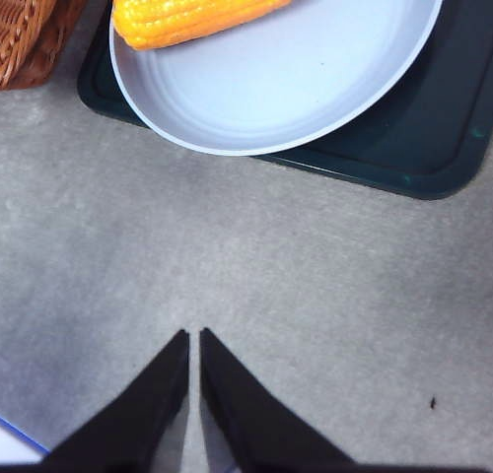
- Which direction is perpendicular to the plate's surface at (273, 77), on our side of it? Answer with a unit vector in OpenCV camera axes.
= x=-0.26, y=-0.17, z=-0.95
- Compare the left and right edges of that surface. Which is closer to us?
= right
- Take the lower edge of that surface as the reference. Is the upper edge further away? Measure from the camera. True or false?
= true
